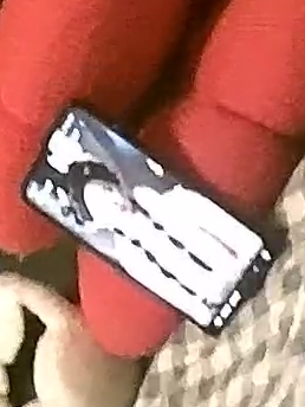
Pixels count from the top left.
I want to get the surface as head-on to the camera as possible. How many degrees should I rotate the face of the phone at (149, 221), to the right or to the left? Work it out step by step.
Normal (right, down, forward): x=-0.38, y=0.24, z=-0.89
Result: Turn it right by 24°
